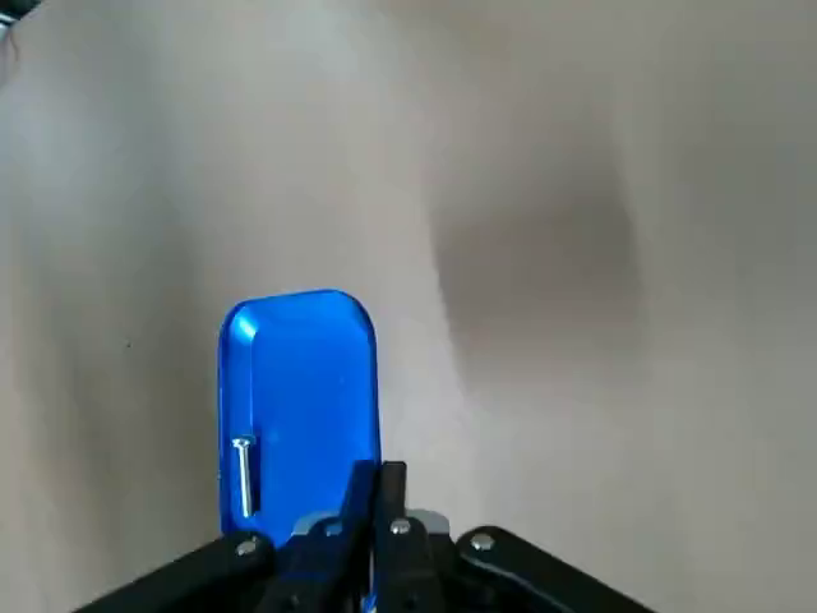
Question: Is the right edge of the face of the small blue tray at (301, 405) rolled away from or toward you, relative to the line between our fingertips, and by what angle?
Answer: 3 degrees toward.

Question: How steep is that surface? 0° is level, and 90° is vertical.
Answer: 26 degrees.

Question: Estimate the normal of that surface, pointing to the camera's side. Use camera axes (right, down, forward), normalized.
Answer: [-0.05, -0.09, -0.99]

